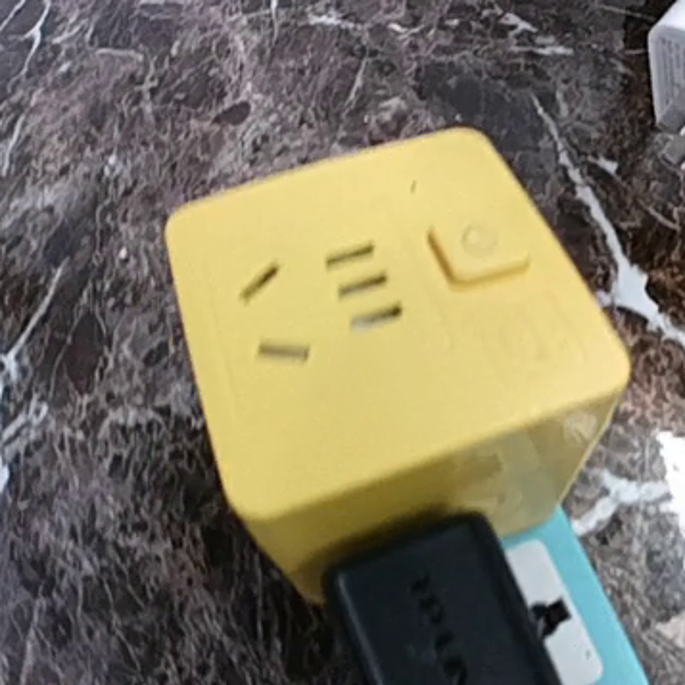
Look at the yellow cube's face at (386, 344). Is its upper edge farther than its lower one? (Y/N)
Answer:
Y
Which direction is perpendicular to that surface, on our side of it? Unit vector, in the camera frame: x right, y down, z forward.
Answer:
x=-0.12, y=-0.52, z=-0.85
